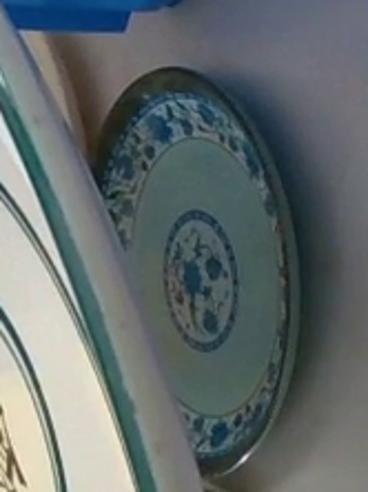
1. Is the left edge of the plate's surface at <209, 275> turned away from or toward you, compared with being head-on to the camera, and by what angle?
57° away from me
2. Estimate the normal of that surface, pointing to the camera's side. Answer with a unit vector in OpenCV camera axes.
x=-0.85, y=0.06, z=-0.52
